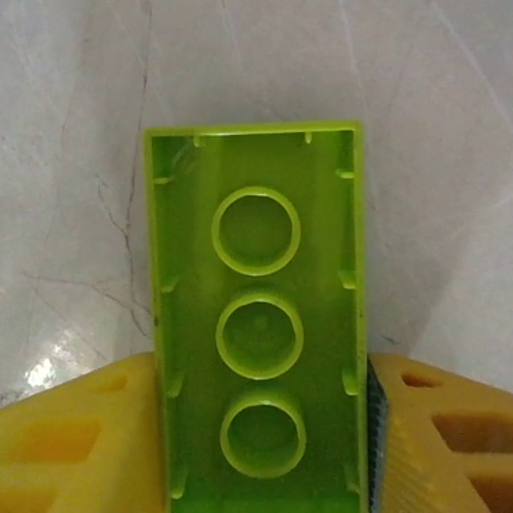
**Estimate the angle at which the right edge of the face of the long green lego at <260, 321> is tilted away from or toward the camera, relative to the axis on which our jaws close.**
Toward by 1 degree.

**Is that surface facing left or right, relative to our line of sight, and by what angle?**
Left by 2 degrees.

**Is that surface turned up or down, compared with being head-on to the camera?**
Down.

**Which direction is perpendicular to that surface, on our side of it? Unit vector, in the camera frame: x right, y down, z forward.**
[-0.03, 0.21, -0.98]

